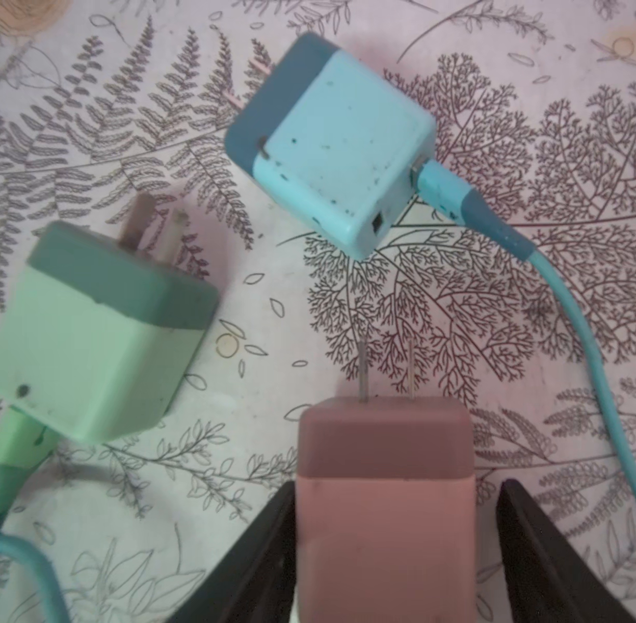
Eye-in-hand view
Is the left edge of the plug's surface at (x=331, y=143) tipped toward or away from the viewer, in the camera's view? Away
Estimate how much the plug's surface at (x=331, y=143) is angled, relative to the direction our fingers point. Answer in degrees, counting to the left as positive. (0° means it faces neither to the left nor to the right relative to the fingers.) 3
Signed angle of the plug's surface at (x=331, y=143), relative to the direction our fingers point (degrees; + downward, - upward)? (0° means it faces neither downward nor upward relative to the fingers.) -32
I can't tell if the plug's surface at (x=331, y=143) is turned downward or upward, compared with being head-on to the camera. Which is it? Up
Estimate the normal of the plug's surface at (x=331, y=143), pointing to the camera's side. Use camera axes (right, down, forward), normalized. (-0.26, -0.08, -0.96)
